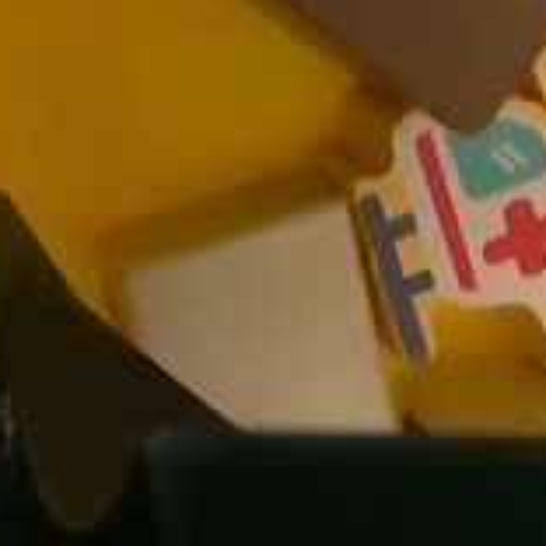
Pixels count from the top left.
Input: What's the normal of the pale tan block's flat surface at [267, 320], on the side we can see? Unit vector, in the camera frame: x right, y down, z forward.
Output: [0.43, 0.26, -0.86]
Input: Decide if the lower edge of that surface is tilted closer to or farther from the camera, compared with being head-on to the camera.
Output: farther
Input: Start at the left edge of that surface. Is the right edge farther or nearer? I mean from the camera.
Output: farther
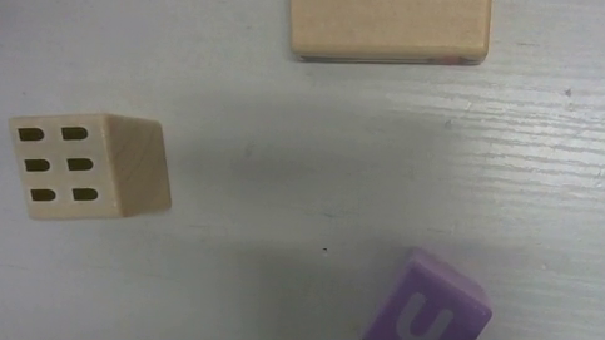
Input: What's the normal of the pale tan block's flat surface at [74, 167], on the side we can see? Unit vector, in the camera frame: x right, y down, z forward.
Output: [-0.21, 0.04, -0.98]
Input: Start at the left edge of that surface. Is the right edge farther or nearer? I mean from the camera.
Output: nearer
